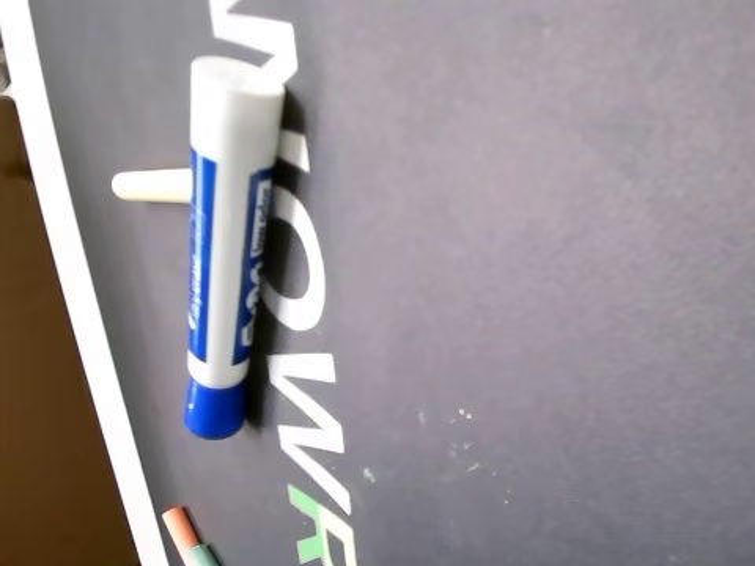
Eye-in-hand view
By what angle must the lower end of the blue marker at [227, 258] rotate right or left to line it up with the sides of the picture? turn it 4° right
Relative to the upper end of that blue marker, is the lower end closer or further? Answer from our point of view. further
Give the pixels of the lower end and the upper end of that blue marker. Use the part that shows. [215, 437] and [241, 61]
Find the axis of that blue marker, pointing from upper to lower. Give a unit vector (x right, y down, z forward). [-0.24, 0.80, 0.55]
